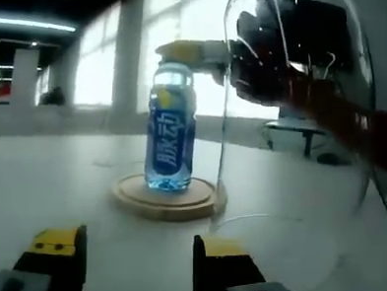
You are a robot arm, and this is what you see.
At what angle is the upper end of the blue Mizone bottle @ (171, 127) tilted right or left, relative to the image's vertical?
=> right by 3 degrees
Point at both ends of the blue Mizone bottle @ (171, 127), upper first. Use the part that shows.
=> (174, 63) and (166, 191)
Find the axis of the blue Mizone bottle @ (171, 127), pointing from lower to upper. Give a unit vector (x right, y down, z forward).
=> (0.08, -0.99, -0.15)
